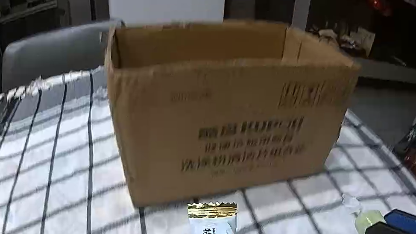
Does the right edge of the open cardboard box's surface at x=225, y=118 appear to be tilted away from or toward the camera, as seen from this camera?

Away.

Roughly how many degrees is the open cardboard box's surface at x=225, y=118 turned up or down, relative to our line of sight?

Down by 36 degrees.

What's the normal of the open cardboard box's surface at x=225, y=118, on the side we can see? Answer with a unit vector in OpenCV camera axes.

(0.27, 0.55, -0.79)

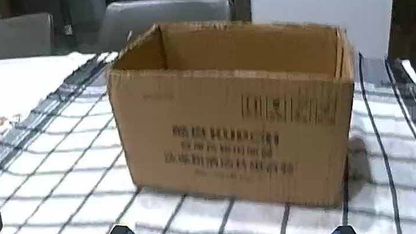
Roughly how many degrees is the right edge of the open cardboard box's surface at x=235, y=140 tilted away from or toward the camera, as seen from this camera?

Toward by 15 degrees.

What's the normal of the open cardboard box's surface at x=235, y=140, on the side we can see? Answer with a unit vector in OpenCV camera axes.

(-0.27, 0.54, -0.80)

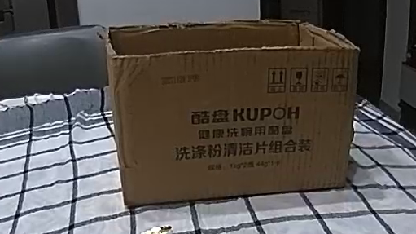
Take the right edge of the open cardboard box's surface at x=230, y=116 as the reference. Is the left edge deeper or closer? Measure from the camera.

Closer.

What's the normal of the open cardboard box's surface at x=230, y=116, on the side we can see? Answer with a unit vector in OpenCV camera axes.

(0.20, 0.36, -0.91)

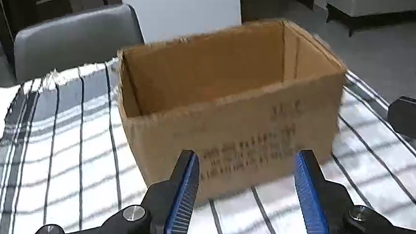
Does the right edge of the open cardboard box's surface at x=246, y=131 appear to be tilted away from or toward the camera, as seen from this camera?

Away.

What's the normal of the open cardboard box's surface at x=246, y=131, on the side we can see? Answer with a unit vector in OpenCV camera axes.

(0.25, 0.63, -0.74)

